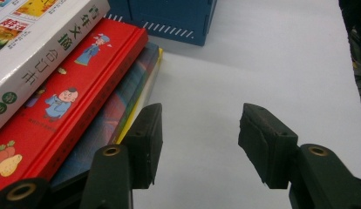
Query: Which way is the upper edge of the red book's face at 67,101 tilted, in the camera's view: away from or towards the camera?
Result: away
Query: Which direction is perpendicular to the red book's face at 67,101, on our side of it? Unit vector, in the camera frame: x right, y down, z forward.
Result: (0.04, -0.49, -0.87)
